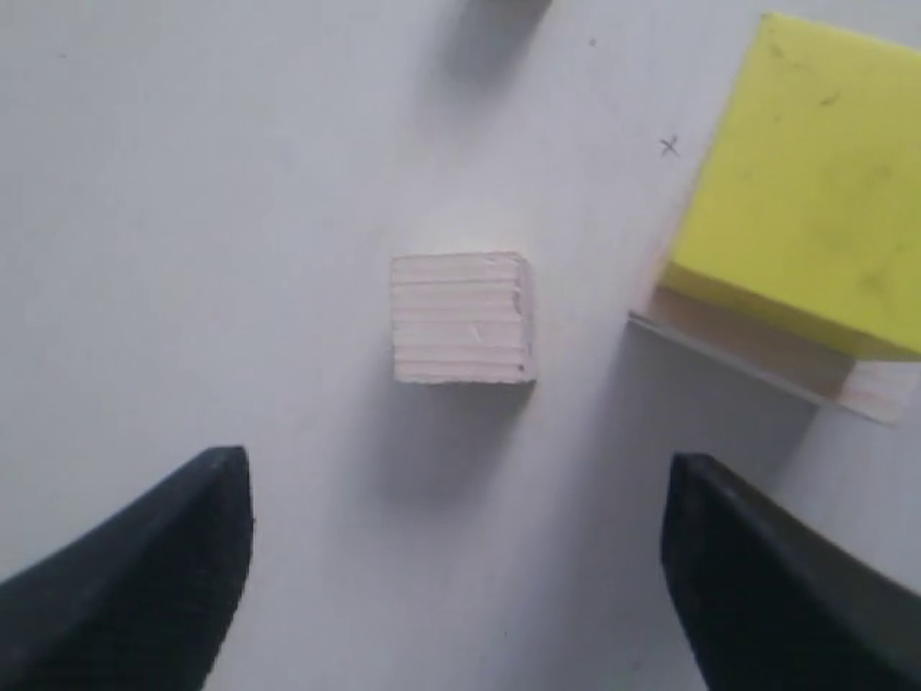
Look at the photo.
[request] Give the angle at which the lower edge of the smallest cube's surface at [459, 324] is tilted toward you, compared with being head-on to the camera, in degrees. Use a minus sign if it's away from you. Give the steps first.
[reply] Normal (right, down, forward): [-0.24, -0.03, -0.97]
Result: 4
